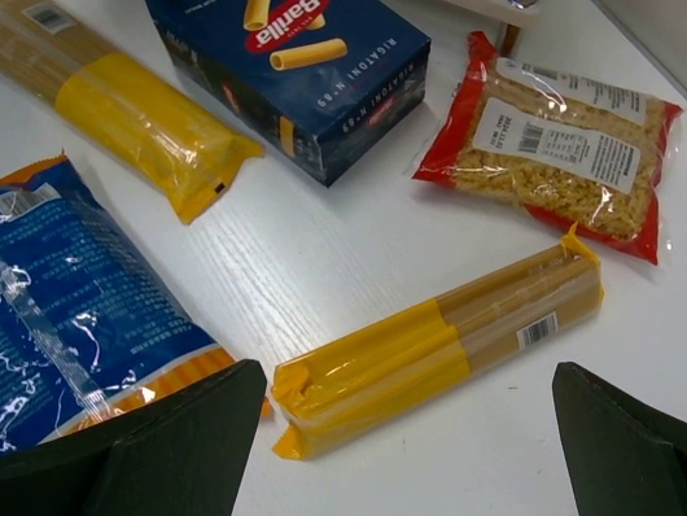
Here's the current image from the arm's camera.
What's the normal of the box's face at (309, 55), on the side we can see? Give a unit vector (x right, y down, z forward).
x=-0.09, y=-0.38, z=-0.92

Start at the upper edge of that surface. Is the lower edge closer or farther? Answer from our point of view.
closer

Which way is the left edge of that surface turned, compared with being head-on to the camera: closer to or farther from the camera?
farther from the camera

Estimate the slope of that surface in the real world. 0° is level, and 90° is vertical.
4 degrees

